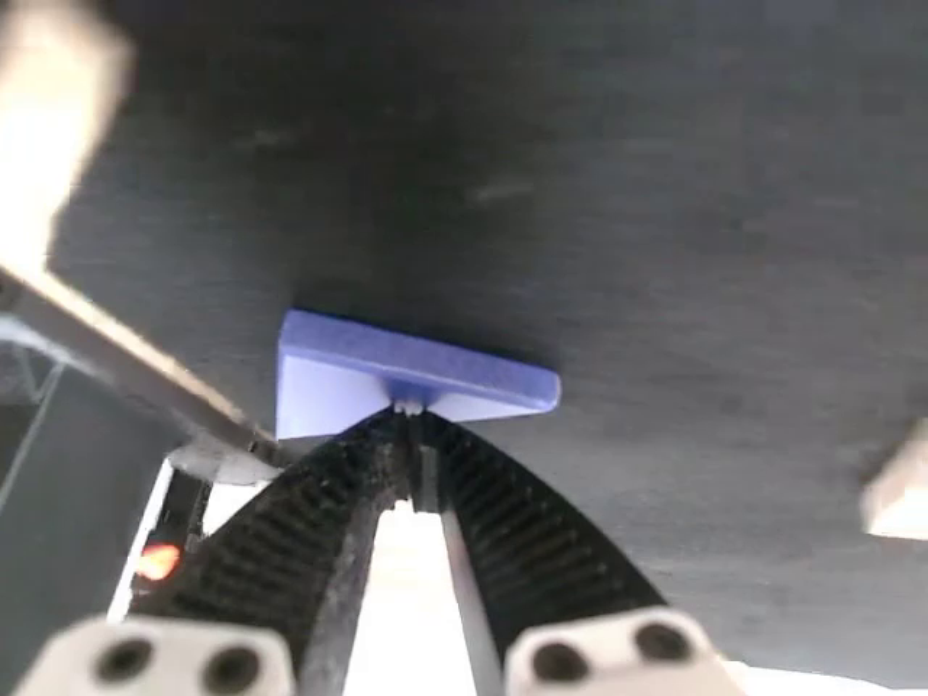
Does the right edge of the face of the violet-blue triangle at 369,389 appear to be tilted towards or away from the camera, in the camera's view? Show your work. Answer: Normal (right, down, forward): [-0.10, 0.91, -0.41]
Result: Towards the camera
